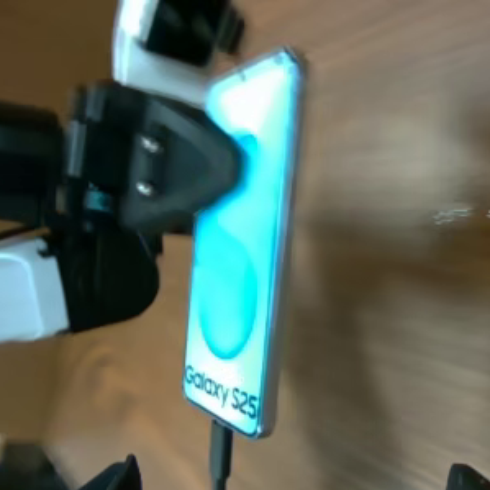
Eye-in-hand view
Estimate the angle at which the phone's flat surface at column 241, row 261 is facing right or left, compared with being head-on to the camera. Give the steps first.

Normal (right, down, forward): [-0.84, -0.09, -0.53]
Result: 58 degrees left

